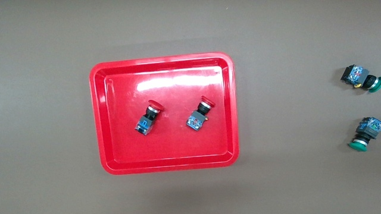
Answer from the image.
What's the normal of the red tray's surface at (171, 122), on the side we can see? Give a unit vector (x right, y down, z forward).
x=-0.02, y=-0.01, z=-1.00
